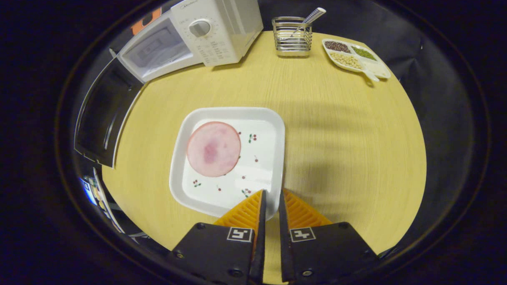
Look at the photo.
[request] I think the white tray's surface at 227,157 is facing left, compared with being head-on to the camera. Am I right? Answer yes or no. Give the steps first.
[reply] Normal (right, down, forward): [-0.17, -0.26, -0.95]
Result: yes
